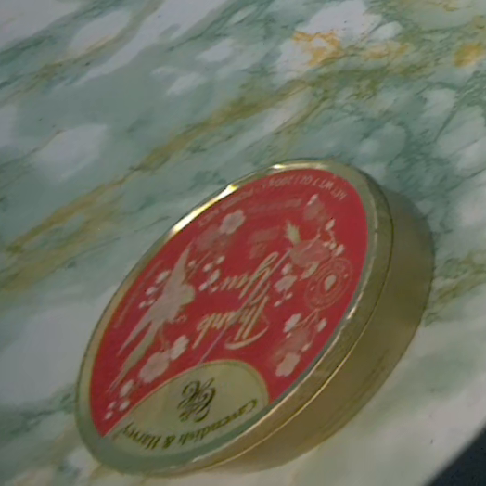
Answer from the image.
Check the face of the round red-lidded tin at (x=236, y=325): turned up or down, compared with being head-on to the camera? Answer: Up.
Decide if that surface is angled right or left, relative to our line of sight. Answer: Left.
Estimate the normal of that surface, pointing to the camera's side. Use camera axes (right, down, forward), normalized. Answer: [-0.64, -0.32, -0.70]
